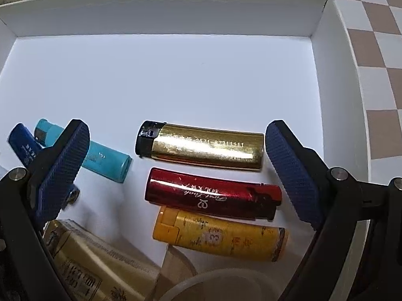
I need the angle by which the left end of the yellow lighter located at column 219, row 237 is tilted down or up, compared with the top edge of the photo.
Up by 12°
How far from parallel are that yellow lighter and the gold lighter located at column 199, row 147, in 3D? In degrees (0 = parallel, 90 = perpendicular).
7°
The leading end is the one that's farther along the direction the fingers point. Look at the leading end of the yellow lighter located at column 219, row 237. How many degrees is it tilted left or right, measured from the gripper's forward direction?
Left by 72°
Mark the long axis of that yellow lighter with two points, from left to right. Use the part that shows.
column 156, row 220 and column 285, row 247
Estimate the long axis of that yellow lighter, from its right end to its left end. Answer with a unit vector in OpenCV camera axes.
[-0.96, -0.25, 0.10]
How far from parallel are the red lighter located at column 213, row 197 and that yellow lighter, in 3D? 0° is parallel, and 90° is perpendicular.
5°
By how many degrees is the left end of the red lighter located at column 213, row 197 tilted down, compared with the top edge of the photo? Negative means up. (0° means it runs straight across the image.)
-8
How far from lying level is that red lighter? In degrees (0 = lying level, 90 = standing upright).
0°
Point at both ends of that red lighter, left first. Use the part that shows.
column 146, row 184 and column 281, row 204
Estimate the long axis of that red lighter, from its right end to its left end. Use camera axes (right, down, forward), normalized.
[-0.98, -0.16, 0.09]
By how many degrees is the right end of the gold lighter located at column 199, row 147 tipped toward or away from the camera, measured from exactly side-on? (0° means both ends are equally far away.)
Toward by 5°
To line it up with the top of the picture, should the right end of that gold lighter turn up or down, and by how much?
Turn it up by 7°
